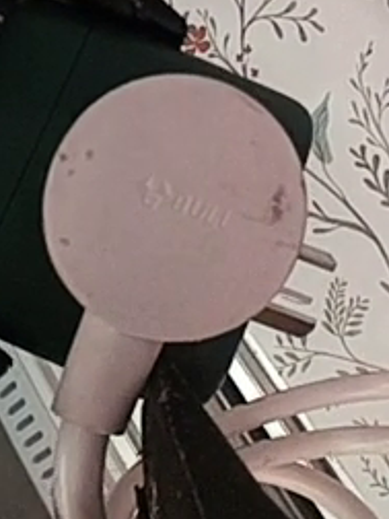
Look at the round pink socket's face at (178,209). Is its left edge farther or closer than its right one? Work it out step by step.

Normal (right, down, forward): x=0.17, y=-0.04, z=-0.98
Result: Closer.

